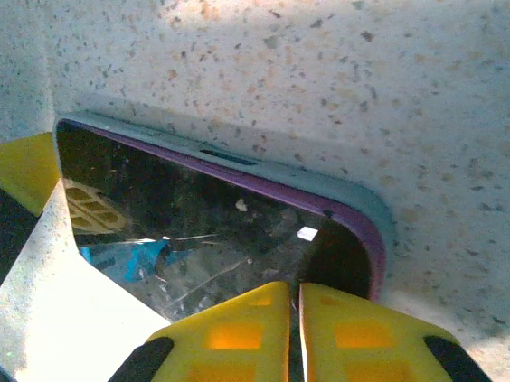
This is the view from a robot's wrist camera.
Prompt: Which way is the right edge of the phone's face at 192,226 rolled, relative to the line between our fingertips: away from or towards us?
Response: towards

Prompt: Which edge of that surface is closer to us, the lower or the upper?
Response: upper

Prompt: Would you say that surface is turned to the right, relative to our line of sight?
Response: no

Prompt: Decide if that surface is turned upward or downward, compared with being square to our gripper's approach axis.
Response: up

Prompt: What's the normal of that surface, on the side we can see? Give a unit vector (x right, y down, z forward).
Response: [-0.62, 0.31, -0.72]

